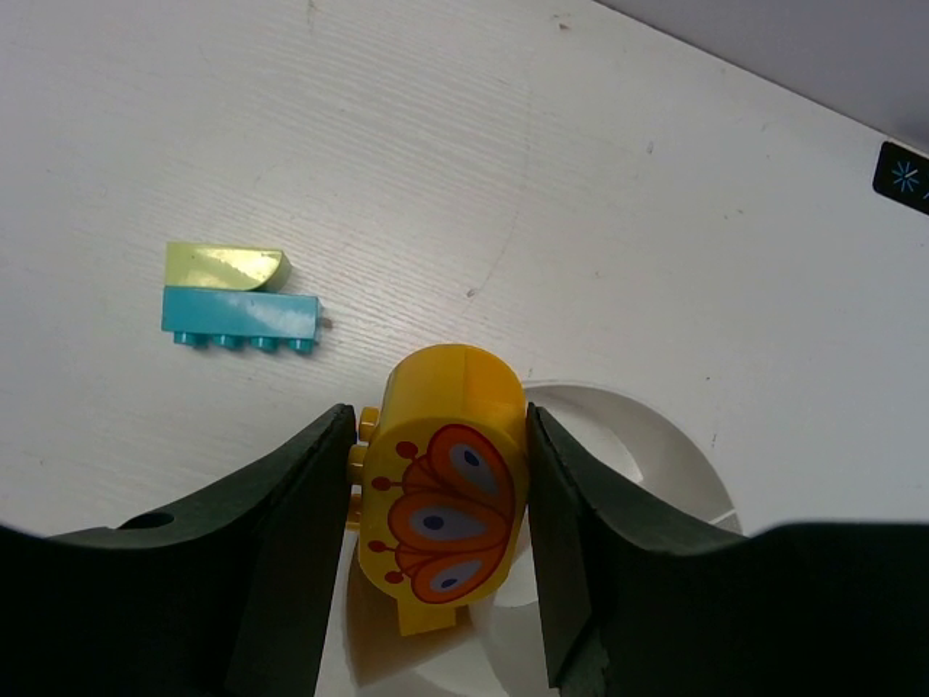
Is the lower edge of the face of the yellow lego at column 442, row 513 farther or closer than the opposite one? farther
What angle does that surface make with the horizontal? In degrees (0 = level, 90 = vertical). 27 degrees
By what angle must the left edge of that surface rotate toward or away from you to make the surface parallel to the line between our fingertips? turn it 1 degree away from me
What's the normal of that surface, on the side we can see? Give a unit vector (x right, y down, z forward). (0.01, 0.37, -0.93)
